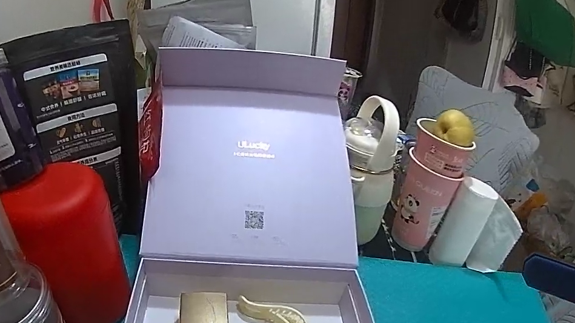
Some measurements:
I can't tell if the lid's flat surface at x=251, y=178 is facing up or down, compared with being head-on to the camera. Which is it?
up

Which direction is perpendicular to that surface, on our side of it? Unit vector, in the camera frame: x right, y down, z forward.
(0.20, -0.52, -0.83)

